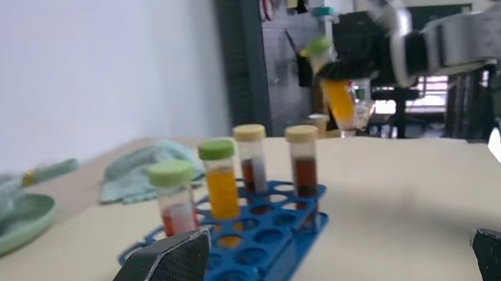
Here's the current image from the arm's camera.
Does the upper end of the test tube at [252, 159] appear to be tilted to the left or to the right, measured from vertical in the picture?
to the left
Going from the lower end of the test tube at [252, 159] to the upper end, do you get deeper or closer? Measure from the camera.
closer
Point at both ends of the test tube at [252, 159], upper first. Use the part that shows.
[247, 124] and [257, 193]
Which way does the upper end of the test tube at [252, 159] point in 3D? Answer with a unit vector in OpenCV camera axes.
x=-0.13, y=-0.97, z=-0.18
